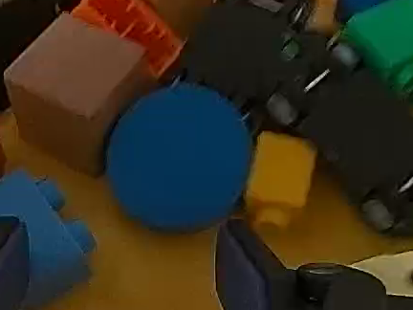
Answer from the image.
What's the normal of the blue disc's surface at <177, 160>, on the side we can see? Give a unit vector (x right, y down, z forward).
x=-0.03, y=-0.24, z=-0.97
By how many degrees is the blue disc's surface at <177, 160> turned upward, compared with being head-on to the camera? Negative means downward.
14
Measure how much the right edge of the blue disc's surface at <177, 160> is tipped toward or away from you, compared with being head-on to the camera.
4 deg toward me
